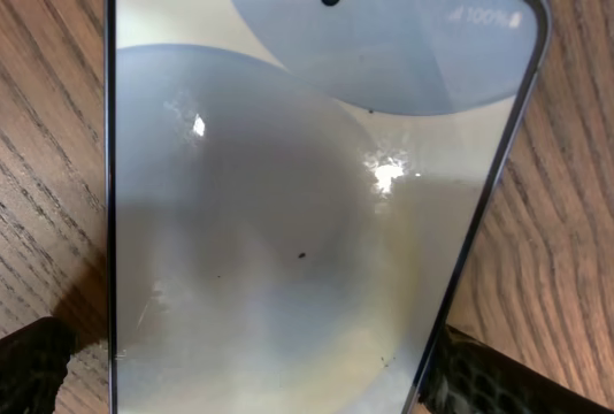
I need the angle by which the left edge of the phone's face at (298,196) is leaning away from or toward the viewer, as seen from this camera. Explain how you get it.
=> Normal (right, down, forward): (0.11, 0.33, -0.94)
Result: toward the viewer by 6°
